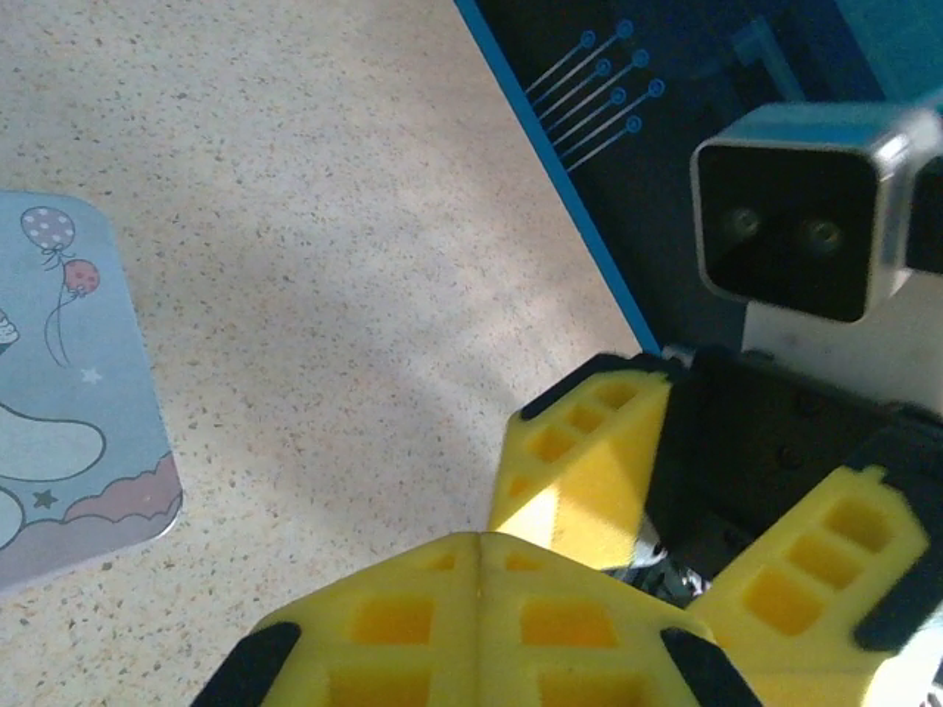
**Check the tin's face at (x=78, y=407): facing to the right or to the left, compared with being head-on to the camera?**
right

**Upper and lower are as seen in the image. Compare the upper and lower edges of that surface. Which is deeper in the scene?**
upper

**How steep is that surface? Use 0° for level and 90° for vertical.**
1 degree

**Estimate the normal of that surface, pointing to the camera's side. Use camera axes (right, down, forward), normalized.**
(0.68, -0.35, -0.64)

